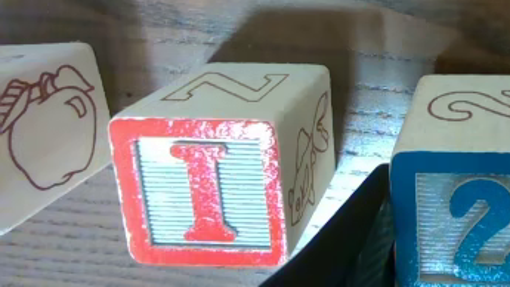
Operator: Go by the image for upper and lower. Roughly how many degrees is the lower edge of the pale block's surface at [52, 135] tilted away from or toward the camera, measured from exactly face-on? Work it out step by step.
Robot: Normal (right, down, forward): [0.89, -0.03, -0.46]
Result: 1° toward the camera
